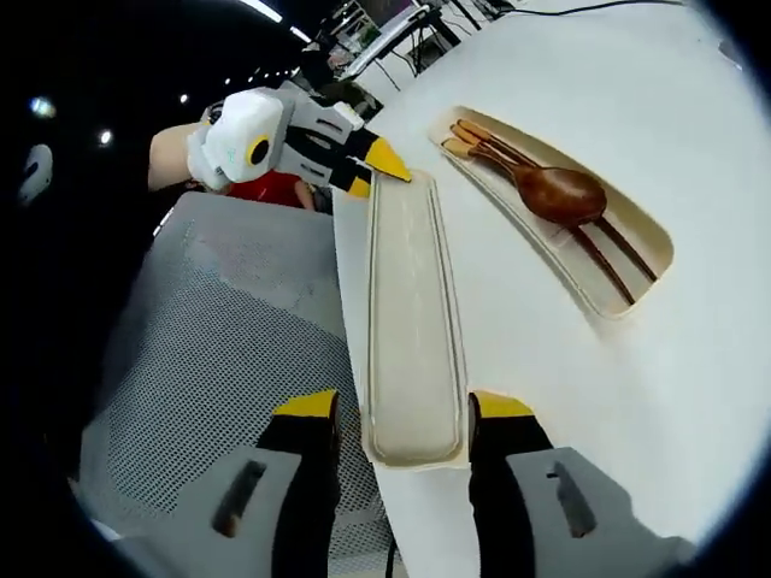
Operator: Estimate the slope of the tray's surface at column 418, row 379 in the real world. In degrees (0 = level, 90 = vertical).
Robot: 45°
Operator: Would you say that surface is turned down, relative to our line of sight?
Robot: no
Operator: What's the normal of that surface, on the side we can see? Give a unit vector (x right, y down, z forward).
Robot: [-0.02, -0.58, -0.82]
